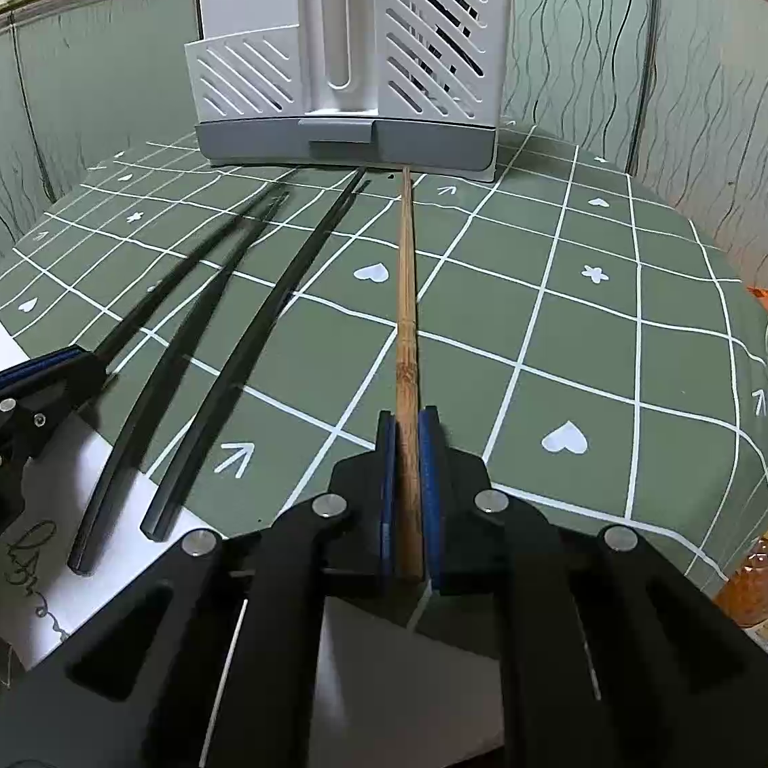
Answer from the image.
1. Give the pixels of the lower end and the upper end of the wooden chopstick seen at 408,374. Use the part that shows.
408,579 and 406,168
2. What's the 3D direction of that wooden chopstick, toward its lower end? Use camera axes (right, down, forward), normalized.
(-0.03, 0.76, -0.65)
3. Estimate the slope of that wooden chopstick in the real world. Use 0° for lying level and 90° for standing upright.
2°
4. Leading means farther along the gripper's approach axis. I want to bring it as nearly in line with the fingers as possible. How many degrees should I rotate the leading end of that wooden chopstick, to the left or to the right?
0°
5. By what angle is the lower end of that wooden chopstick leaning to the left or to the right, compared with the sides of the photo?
0°
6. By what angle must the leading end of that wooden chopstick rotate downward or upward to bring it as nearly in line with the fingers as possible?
turn it 27° downward
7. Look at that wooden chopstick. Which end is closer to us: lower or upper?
the lower end
